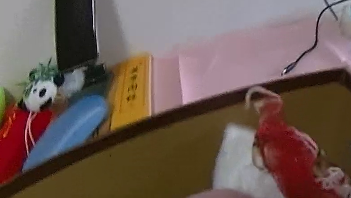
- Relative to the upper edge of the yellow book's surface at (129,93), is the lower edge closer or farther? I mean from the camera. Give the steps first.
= Normal (right, down, forward): (-0.25, -0.82, -0.52)
Result: Closer.
